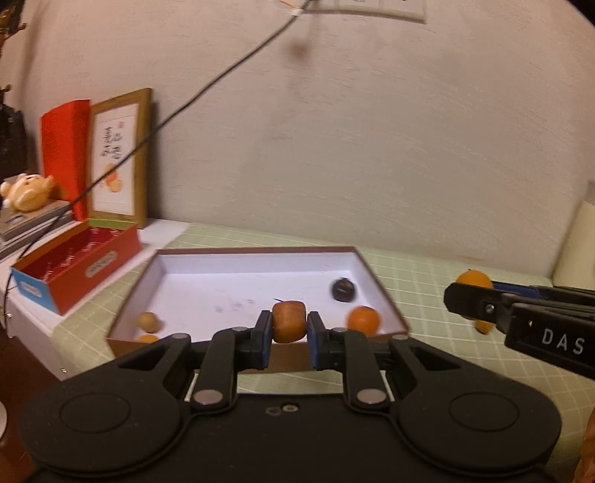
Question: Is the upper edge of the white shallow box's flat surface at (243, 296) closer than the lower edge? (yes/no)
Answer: no

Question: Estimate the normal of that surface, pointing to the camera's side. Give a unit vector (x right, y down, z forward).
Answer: (0.05, -0.90, -0.43)

